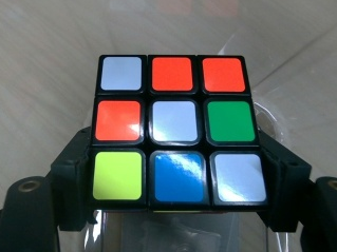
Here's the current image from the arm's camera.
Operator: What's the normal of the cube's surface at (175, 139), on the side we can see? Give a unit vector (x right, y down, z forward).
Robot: [0.08, -0.35, -0.93]
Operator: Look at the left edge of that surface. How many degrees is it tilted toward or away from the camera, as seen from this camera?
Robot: 7 degrees toward the camera.
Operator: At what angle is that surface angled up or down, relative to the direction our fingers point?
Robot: 38 degrees up.
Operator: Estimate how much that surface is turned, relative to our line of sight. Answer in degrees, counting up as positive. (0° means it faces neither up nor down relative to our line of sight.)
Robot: 17
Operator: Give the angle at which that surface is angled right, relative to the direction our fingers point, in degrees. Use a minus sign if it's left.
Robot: -1
